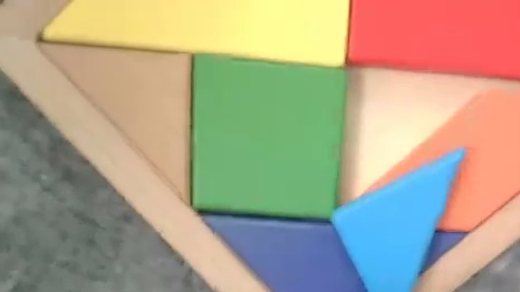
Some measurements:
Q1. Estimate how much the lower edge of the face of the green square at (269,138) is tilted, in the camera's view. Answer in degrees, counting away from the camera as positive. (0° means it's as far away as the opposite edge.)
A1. 1

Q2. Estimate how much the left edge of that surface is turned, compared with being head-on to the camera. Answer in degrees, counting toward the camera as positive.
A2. -7

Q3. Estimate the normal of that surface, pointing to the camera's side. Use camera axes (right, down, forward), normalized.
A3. (-0.14, 0.03, -0.99)

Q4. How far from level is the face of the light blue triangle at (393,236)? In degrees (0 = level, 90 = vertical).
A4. 4°

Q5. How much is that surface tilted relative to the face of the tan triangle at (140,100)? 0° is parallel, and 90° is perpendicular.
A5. 4°

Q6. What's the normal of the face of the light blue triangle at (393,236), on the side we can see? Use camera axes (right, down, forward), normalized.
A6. (-0.22, 0.03, -0.97)

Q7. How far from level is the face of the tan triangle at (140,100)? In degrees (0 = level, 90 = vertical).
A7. 1°

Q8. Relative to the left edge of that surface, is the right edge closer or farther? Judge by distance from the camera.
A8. closer

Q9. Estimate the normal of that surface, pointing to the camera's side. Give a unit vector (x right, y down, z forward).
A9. (-0.16, 0.04, -0.99)

